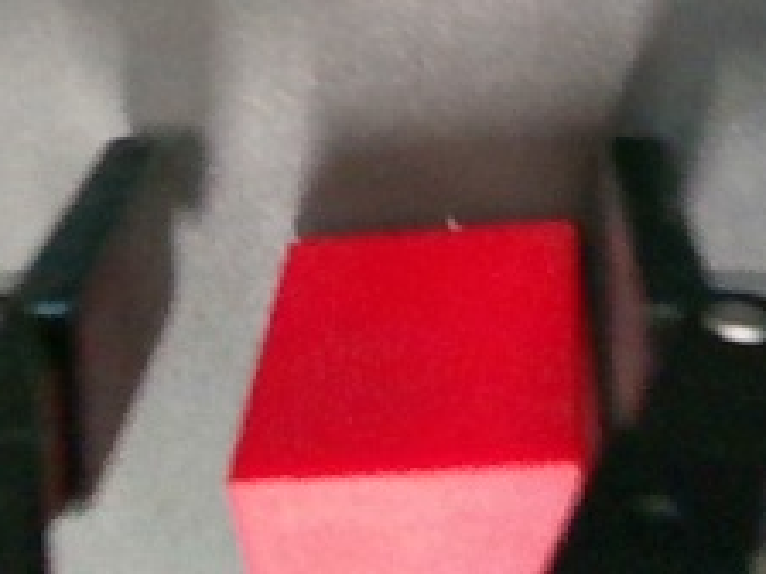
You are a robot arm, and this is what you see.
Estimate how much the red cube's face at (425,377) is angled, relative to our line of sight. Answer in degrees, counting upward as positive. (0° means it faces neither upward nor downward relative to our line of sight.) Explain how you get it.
Normal (right, down, forward): (-0.10, -0.77, -0.63)
Result: 47
